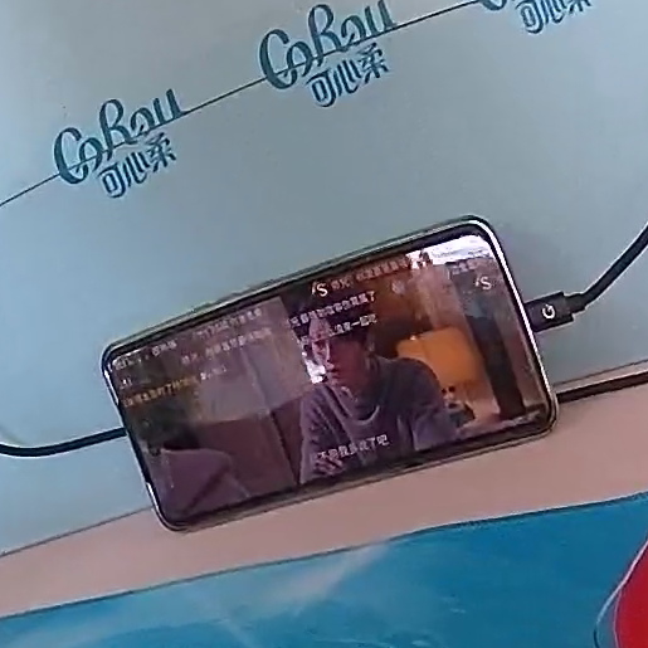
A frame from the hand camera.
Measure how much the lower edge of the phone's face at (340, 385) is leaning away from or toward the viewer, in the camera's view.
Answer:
3 deg away.
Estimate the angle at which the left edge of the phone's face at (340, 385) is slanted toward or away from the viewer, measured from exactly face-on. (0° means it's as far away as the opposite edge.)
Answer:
8 deg away.
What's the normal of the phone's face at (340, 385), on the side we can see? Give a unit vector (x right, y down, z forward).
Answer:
x=-0.15, y=0.00, z=-0.99
